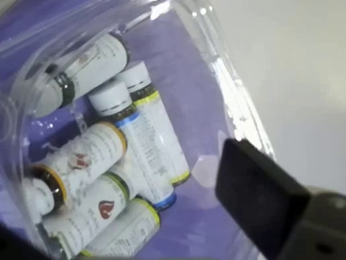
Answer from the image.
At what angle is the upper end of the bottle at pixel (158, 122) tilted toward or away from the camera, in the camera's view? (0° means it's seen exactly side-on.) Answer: 21° toward the camera
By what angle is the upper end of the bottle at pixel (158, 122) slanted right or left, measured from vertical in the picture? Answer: 25° left
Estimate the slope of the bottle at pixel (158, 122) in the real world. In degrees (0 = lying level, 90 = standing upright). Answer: 0°
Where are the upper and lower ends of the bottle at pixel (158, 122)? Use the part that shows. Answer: (131, 65) and (186, 181)
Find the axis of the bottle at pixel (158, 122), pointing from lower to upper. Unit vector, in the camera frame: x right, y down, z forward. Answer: [-0.37, -0.85, -0.37]
